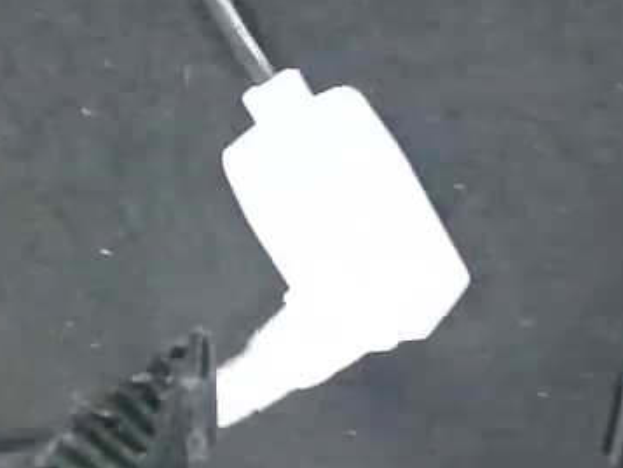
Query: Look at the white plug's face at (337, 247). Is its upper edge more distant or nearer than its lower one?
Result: nearer
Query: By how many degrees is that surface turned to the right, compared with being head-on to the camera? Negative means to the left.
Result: 0
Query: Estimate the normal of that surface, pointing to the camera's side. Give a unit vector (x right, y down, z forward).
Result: [-0.03, 0.46, -0.89]
